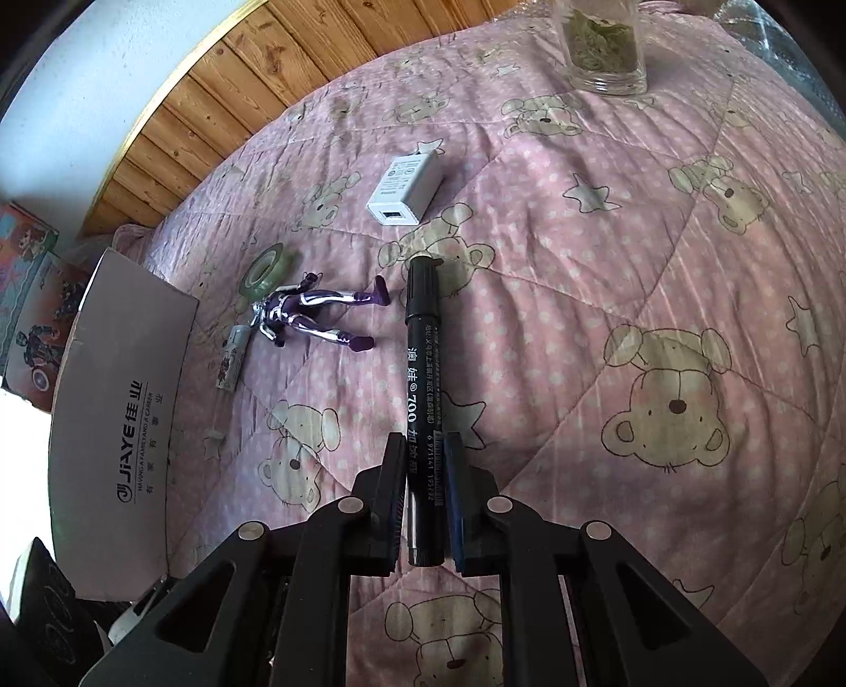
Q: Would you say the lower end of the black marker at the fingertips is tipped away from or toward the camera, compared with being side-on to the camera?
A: toward
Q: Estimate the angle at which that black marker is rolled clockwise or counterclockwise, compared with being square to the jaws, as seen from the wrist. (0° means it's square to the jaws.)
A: 1 degree counterclockwise
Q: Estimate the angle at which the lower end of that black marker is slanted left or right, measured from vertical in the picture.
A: 1 degree right
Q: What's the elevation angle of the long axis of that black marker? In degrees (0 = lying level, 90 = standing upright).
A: 2 degrees
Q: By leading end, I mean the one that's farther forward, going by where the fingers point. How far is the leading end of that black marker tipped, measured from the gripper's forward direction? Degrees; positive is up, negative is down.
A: 52
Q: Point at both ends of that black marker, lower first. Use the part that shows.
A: [427, 567] and [421, 256]
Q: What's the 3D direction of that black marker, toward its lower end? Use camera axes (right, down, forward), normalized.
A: x=0.02, y=0.90, z=-0.43
